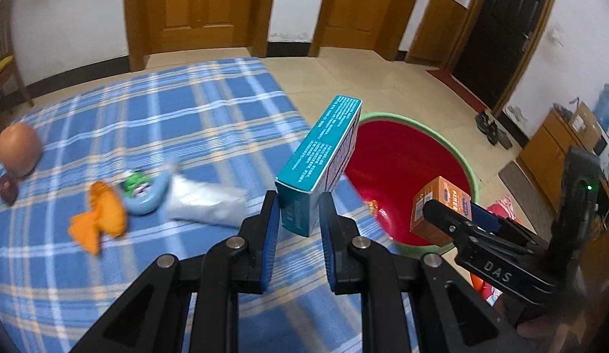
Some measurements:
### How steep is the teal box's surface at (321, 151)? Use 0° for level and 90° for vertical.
14 deg

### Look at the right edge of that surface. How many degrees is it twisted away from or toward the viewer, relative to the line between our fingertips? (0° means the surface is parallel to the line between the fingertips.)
toward by 3 deg

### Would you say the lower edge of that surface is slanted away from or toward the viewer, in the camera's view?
toward

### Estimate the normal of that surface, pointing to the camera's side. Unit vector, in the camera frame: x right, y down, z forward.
[-0.03, -0.67, -0.74]

